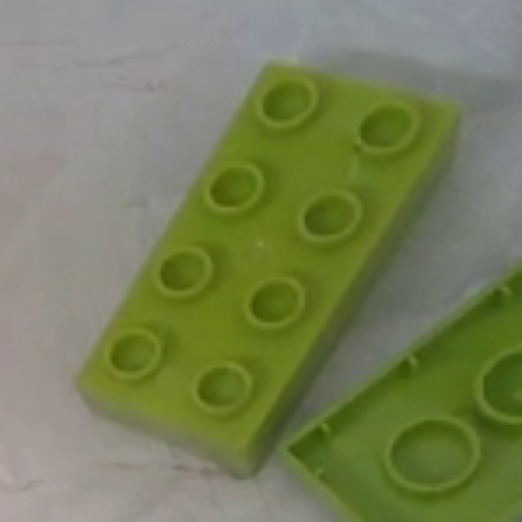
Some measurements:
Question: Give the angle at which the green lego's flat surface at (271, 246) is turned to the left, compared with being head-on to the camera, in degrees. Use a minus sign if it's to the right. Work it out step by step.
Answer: Normal (right, down, forward): x=-0.10, y=-0.39, z=-0.92
Result: 6

